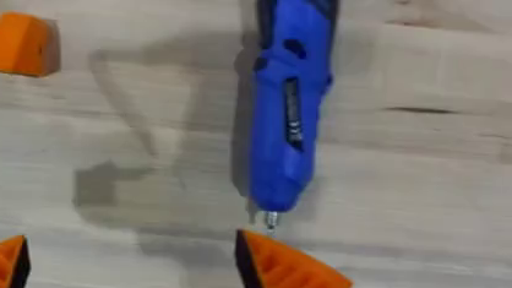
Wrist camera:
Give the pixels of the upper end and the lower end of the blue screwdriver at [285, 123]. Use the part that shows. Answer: [302, 0] and [269, 233]
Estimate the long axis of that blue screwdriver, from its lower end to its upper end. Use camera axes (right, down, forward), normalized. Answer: x=0.10, y=-0.99, z=-0.07
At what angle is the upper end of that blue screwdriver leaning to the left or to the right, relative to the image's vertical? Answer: 8° right
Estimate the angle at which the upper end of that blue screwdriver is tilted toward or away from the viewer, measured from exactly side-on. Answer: 2° toward
